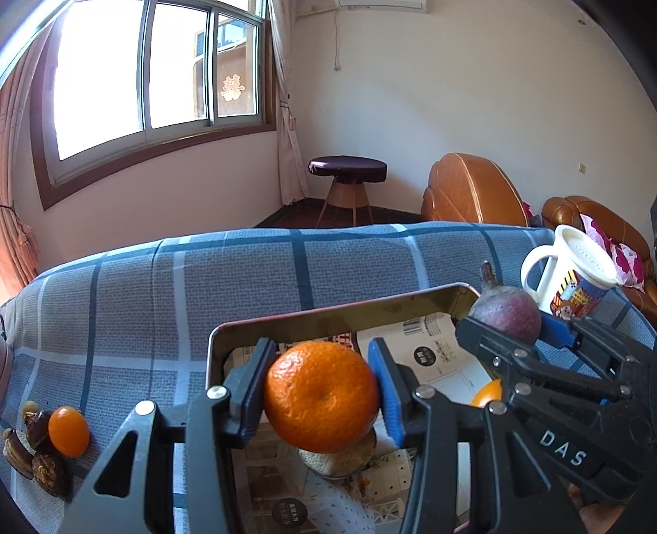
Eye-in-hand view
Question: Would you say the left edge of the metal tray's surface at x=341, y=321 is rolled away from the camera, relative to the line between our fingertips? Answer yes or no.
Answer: no

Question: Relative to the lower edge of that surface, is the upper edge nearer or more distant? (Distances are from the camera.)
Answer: nearer

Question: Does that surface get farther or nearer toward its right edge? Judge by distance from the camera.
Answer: farther

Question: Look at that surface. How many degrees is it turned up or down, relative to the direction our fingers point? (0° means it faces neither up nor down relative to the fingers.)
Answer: down by 28°

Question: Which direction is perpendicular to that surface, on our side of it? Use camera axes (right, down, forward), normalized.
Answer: (0.26, 0.63, -0.73)

